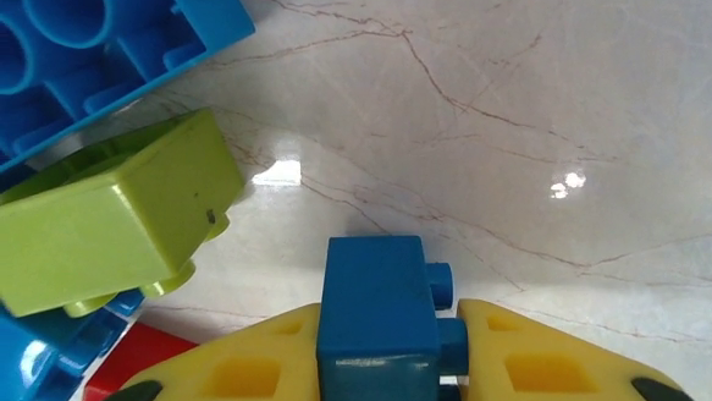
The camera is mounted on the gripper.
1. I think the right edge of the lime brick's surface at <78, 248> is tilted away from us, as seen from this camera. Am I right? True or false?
false
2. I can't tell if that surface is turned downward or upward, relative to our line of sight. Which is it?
down
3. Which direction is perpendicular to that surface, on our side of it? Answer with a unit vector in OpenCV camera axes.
x=-0.12, y=0.47, z=-0.87
